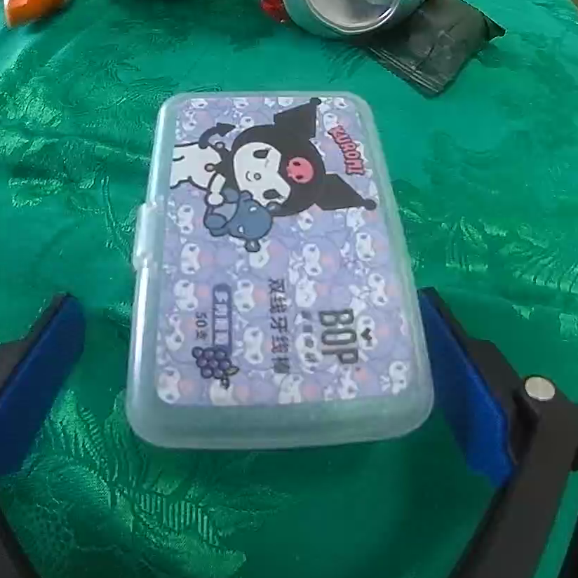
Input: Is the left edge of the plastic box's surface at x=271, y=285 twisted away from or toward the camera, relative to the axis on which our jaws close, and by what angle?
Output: Away by 1 degree.
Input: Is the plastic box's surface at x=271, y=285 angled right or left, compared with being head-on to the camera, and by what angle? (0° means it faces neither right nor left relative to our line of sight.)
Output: Right by 3 degrees.
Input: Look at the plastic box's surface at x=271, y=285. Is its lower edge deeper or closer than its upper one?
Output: Closer.
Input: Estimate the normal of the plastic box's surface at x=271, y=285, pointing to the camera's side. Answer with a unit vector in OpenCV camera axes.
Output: [0.09, -0.39, -0.92]
